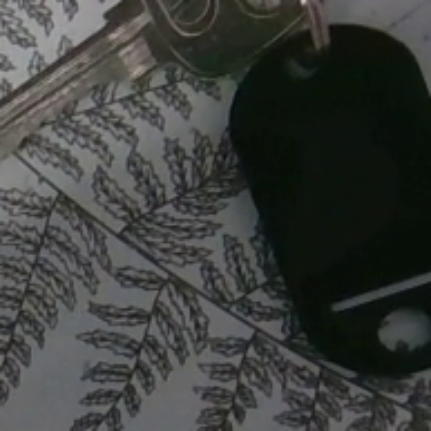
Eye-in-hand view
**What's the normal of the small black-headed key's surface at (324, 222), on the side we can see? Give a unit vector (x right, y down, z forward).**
(-0.07, 0.03, -1.00)

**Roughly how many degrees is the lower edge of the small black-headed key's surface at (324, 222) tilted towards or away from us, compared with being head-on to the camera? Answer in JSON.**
{"direction": "away", "degrees": 3}

